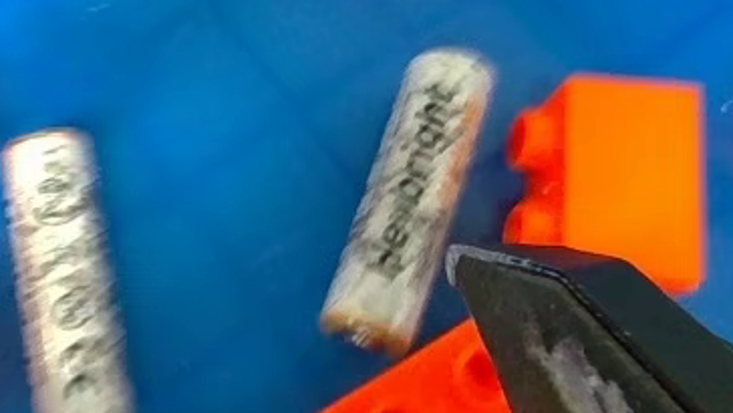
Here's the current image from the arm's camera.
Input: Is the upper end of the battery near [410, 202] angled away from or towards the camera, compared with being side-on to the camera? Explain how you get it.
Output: Ends: upper [456, 48]; lower [366, 347]
Axis, lower to upper (right, down, forward): [0.26, -0.88, 0.39]
Result: Away.
